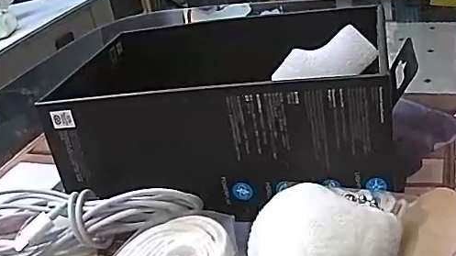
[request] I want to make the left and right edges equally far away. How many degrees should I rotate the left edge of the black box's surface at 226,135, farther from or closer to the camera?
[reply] turn it 15° closer to the camera
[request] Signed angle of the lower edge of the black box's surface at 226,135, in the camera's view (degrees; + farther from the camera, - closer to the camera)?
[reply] 27
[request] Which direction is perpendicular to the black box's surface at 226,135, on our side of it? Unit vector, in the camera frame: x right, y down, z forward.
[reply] (-0.22, 0.42, -0.88)
